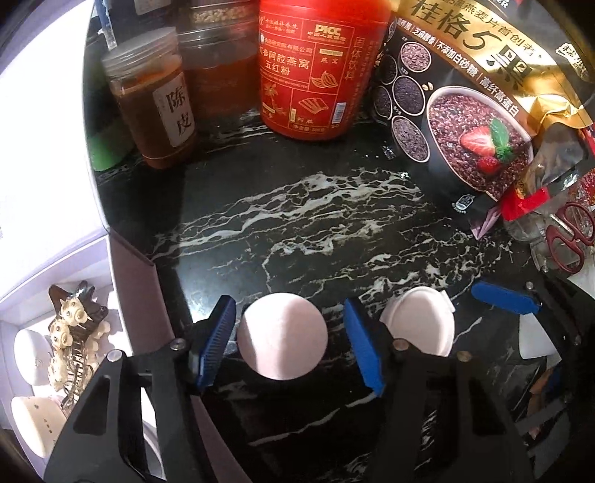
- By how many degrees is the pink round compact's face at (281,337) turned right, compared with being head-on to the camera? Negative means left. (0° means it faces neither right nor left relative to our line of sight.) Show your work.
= Normal (right, down, forward): (0.11, -0.38, -0.92)
Result: 2
